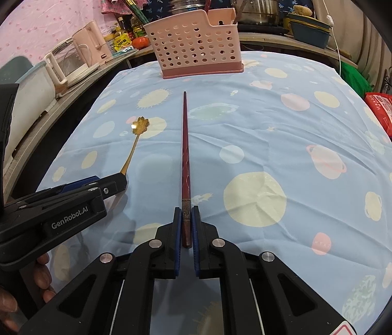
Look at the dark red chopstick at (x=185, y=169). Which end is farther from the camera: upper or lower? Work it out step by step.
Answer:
Ends: upper (x=184, y=91); lower (x=187, y=248)
Axis, lower to upper (right, down, forward): (-0.05, -0.78, 0.62)
Result: The upper end
